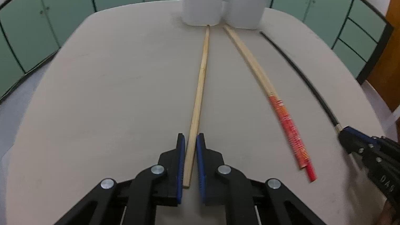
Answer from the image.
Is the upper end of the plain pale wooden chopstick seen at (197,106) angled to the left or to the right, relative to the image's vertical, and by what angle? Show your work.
Ends: upper (209,25); lower (184,188)
Result: To the right by 9°.

